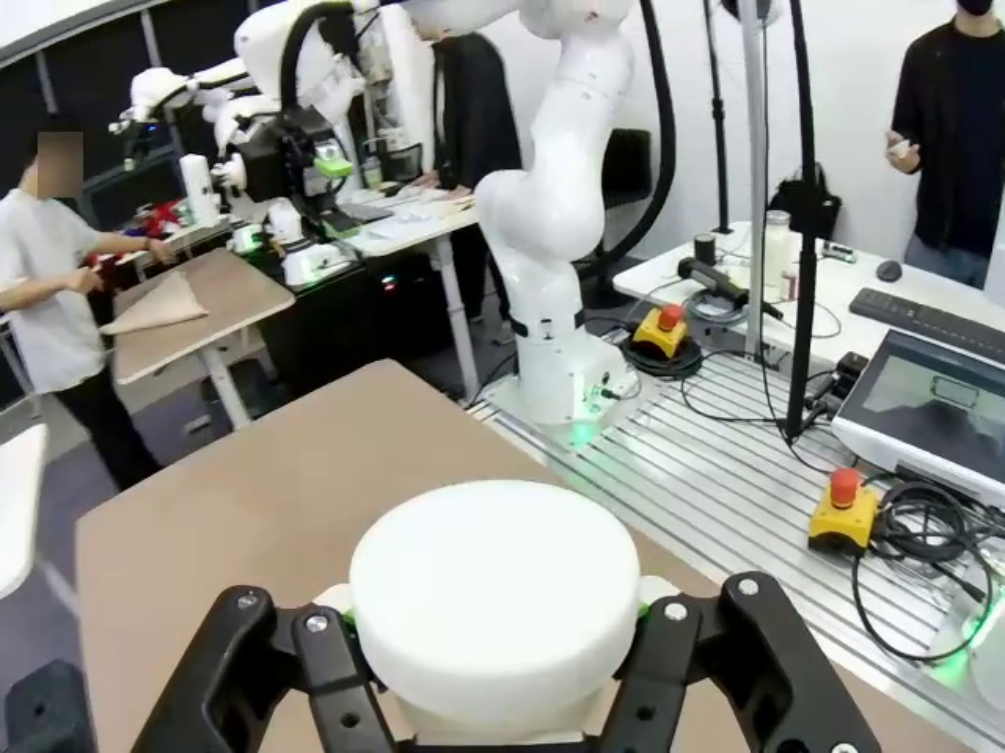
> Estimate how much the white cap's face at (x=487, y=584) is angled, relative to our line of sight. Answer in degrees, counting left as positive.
10
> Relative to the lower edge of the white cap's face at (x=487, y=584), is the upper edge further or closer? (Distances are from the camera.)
further
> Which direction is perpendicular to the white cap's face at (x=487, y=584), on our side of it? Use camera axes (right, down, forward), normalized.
(-0.12, -0.88, -0.46)
